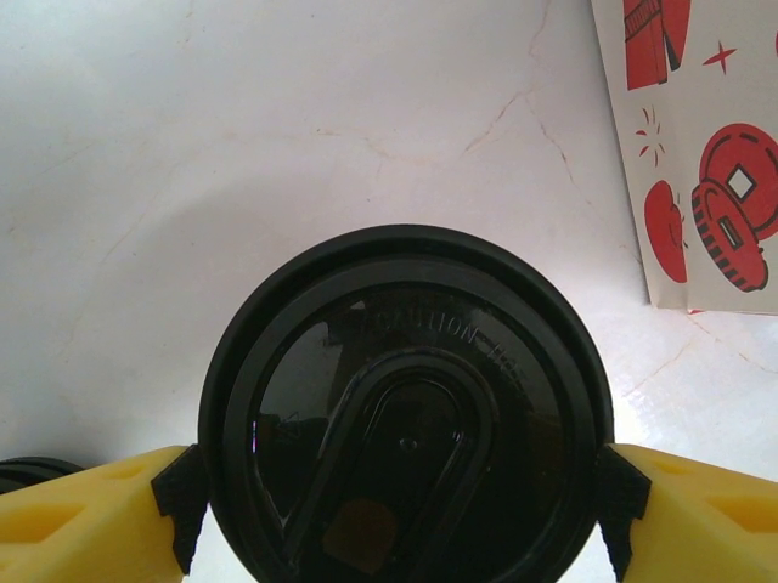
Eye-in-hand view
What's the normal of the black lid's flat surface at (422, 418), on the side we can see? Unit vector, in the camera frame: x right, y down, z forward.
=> (-0.07, -0.04, -1.00)
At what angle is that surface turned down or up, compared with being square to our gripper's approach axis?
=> Up by 28 degrees
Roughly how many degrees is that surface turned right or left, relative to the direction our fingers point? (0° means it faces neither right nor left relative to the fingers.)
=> Left by 3 degrees
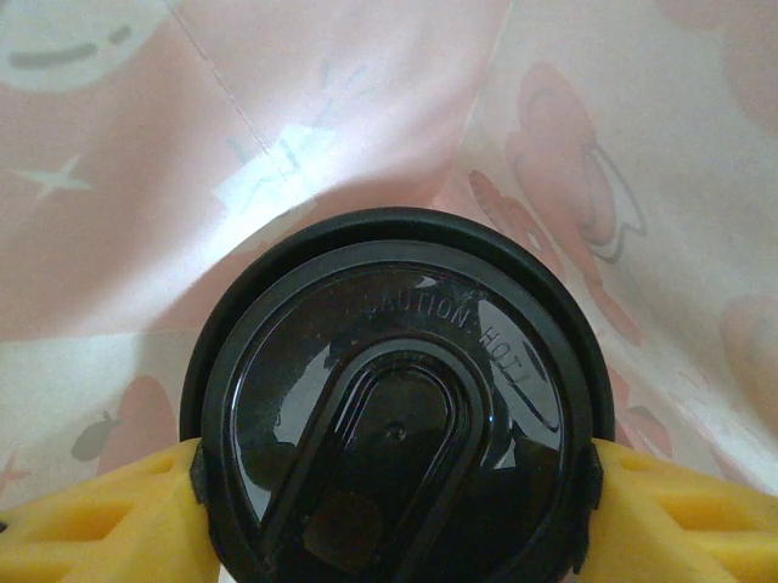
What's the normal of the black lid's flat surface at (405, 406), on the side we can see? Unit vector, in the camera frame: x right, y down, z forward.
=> (0.02, -0.17, -0.99)
